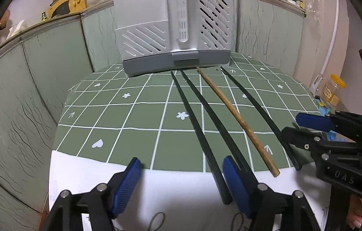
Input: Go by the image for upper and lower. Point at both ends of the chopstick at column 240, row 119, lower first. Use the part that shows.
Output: column 277, row 176 and column 195, row 67
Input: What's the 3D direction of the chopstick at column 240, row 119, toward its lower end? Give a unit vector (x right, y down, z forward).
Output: x=0.25, y=0.64, z=-0.73
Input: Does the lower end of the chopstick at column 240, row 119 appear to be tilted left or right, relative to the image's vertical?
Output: right
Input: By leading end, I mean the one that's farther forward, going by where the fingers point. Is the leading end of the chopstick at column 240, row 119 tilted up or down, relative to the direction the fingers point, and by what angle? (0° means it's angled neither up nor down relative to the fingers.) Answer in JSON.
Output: {"direction": "up", "degrees": 30}
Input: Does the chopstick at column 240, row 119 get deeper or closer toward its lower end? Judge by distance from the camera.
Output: closer
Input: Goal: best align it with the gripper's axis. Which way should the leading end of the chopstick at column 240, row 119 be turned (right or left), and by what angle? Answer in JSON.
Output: {"turn": "right", "degrees": 16}
